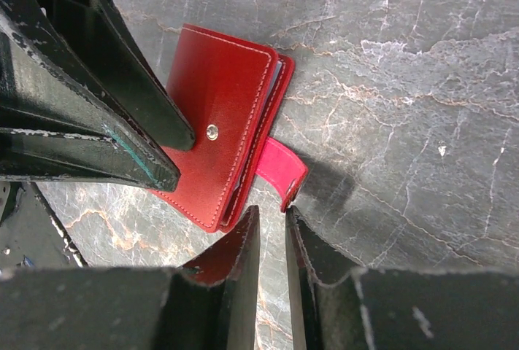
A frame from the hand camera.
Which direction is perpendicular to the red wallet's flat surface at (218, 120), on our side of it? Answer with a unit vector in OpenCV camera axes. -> x=-0.56, y=0.03, z=-0.83
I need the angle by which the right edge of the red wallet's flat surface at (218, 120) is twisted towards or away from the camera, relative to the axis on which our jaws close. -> 31° towards the camera
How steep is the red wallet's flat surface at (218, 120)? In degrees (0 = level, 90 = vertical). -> 2°
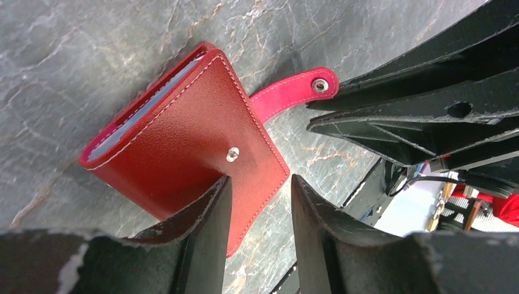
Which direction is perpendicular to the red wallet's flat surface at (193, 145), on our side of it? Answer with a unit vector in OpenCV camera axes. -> x=0.69, y=0.32, z=-0.65
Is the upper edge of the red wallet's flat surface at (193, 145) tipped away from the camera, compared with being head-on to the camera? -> no
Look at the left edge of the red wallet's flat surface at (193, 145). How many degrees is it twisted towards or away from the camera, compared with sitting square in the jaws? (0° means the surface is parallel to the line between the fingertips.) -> 44° towards the camera
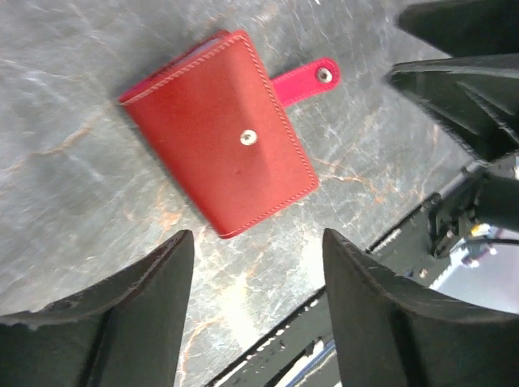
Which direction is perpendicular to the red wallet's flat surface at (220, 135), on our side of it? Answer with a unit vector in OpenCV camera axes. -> x=0.26, y=0.43, z=-0.86
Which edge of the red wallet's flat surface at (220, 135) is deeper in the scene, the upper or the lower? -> the lower edge
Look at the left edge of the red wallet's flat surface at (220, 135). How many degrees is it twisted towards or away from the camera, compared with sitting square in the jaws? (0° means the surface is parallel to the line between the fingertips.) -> 15° towards the camera
